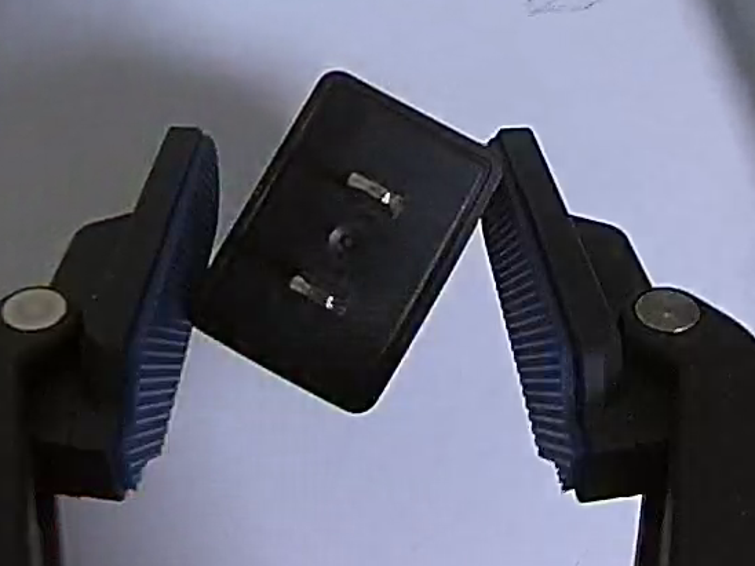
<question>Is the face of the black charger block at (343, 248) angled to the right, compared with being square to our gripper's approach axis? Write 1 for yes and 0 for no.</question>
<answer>0</answer>
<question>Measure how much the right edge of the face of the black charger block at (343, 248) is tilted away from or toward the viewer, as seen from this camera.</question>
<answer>toward by 6°</answer>
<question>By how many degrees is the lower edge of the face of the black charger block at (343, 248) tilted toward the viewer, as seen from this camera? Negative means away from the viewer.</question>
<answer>-2</answer>
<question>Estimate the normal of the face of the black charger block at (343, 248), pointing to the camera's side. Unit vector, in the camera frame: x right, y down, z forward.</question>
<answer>(-0.07, 0.07, -1.00)</answer>
